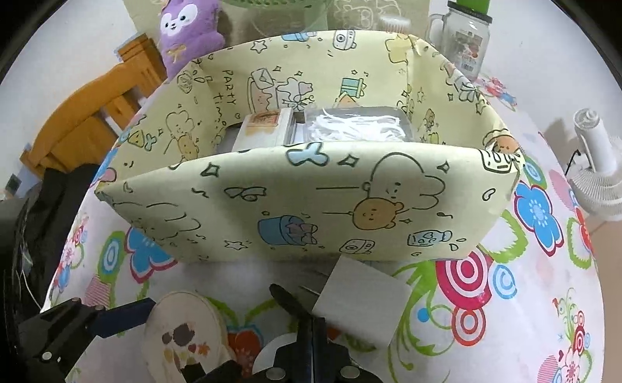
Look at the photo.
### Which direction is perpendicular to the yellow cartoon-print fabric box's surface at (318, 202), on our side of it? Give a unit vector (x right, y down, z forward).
x=-0.04, y=0.79, z=-0.62

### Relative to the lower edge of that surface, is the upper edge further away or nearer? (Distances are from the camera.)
Nearer

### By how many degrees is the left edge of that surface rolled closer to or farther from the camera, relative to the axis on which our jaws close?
3 degrees farther

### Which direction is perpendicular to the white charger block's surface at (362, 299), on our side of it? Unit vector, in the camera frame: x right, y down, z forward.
x=-0.15, y=-0.68, z=-0.72

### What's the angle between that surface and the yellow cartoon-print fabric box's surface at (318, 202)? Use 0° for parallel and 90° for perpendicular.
85 degrees

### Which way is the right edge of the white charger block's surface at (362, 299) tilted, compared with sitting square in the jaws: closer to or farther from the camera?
Closer

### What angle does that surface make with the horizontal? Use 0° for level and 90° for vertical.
7 degrees

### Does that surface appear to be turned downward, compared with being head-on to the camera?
No

